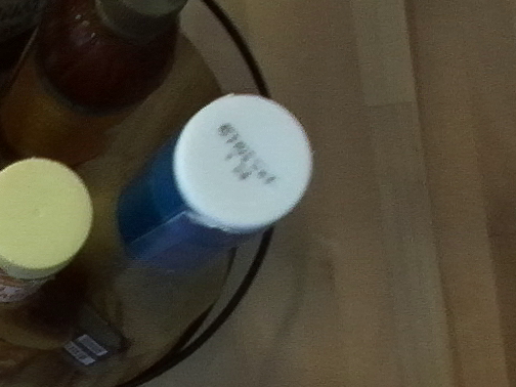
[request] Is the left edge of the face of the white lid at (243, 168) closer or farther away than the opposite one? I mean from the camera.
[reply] Closer
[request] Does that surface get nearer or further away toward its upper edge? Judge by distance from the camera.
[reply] Further away
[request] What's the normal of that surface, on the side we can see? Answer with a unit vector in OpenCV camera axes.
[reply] x=0.38, y=-0.31, z=-0.87
